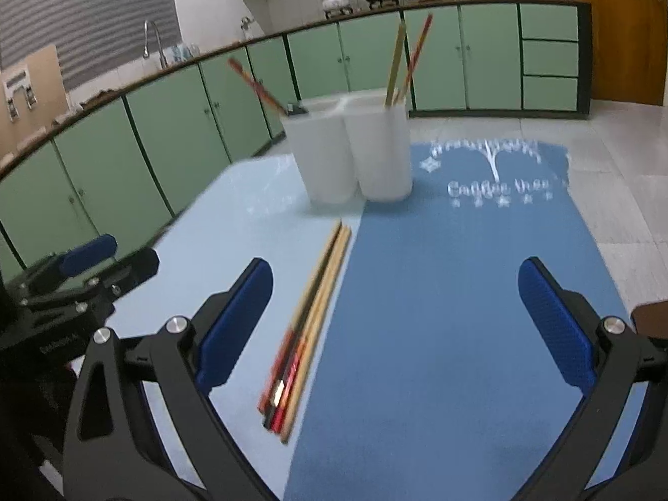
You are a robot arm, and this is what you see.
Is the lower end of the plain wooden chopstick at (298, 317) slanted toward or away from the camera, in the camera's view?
Toward.
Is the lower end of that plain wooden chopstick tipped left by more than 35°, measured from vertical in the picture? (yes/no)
No.
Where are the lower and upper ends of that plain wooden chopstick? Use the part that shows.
(258, 411) and (341, 221)
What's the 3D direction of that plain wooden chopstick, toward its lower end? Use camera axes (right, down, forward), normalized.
x=-0.30, y=0.68, z=-0.66
